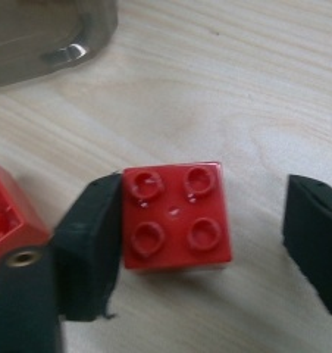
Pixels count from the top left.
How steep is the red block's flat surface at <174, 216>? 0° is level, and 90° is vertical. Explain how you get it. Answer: Normal (right, down, forward): (-0.14, -0.33, -0.93)
Up: (-0.07, -0.38, -0.92)
Result: 5 degrees
